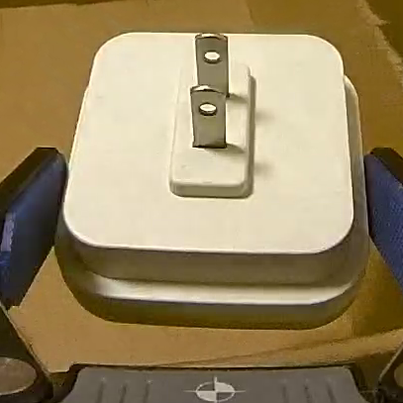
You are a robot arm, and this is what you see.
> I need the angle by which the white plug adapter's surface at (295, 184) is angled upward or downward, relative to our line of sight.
upward by 32 degrees
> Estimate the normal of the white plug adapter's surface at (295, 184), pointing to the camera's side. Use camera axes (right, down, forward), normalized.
(-0.07, -0.51, -0.86)
